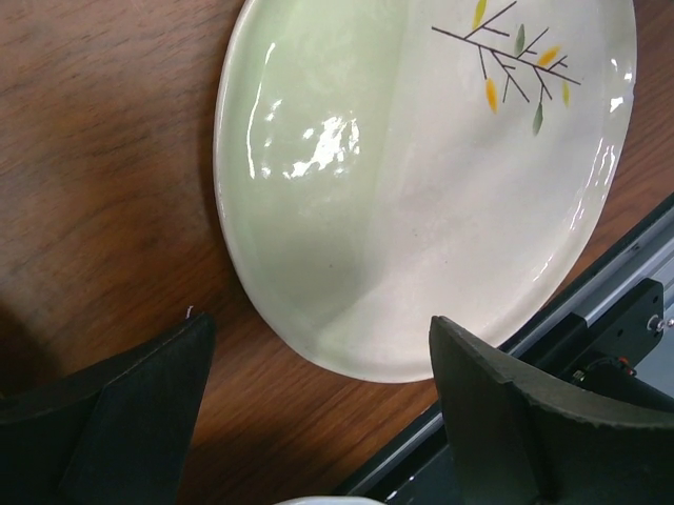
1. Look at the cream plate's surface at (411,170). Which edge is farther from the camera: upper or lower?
lower
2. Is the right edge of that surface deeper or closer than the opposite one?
deeper
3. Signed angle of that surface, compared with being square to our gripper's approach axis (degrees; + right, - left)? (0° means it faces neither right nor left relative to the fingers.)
28
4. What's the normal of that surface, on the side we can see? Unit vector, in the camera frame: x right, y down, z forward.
[0.43, 0.34, -0.84]
